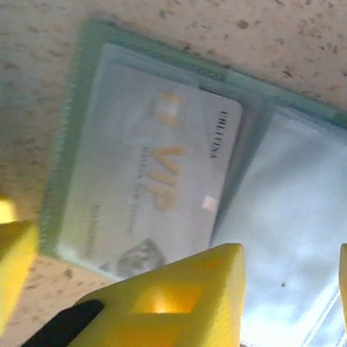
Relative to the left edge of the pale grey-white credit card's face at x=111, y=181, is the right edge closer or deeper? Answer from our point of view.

closer

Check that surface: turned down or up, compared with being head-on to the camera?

down

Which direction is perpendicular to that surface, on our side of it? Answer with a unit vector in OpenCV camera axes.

(-0.54, 0.21, -0.82)

